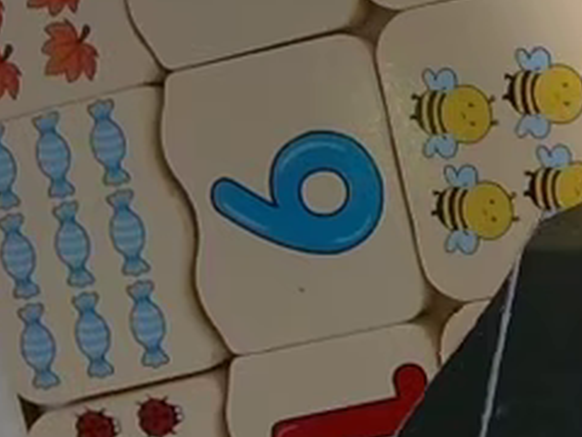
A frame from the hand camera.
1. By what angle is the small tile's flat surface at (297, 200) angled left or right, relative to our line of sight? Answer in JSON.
{"direction": "left", "degrees": 25}
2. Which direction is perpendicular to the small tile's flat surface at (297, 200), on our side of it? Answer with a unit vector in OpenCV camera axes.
[-0.42, 0.15, -0.89]
